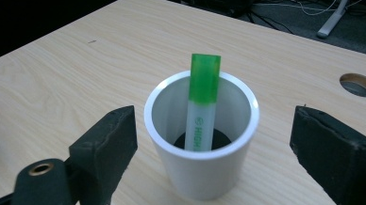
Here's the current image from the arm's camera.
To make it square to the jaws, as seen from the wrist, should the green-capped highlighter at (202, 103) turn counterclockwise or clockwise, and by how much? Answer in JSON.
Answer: {"turn": "counterclockwise", "degrees": 4}
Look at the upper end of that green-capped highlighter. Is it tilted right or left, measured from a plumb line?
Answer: Right.
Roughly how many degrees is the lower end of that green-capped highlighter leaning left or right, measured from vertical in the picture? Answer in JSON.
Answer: {"direction": "left", "degrees": 5}
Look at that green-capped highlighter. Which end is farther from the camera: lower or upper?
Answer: The lower end.
